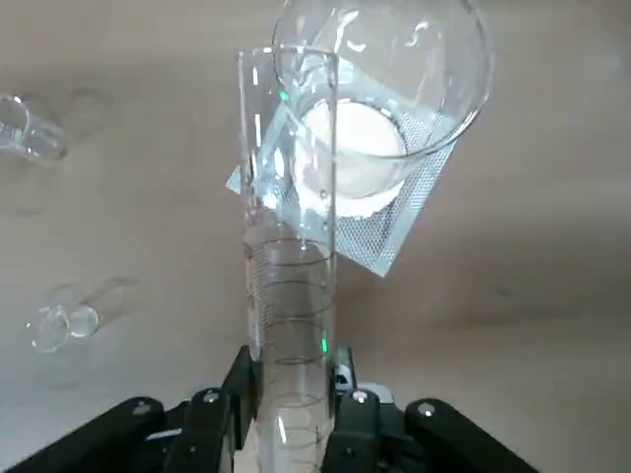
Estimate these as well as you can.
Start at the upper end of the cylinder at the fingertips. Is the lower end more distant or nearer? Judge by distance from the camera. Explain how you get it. Ends: lower [297, 472]; upper [283, 46]
Axis, upper to lower (right, down, forward): (0.02, 0.98, 0.20)
Result: more distant
